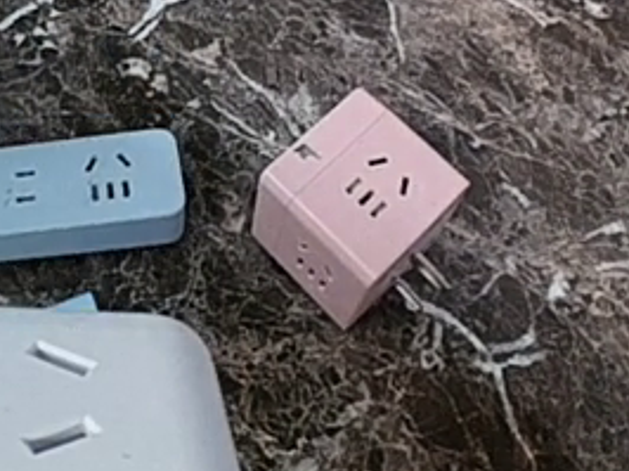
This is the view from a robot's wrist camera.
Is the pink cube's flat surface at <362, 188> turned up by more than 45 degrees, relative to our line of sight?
No
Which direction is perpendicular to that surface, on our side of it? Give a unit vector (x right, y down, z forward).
x=0.13, y=-0.38, z=-0.92
